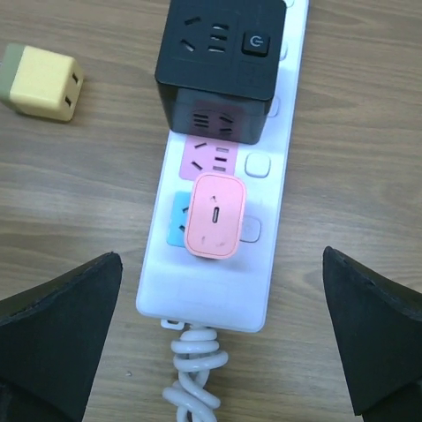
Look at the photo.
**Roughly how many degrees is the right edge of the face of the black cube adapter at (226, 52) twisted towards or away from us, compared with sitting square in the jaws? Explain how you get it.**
Normal (right, down, forward): [-0.01, -0.16, -0.99]
Line between the fingertips: [1.00, -0.01, -0.07]
Result: away by 3°

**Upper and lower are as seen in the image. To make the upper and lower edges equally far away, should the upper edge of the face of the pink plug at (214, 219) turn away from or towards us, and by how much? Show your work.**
Normal (right, down, forward): [-0.03, -0.21, -0.98]
Result: turn it towards us by 11°

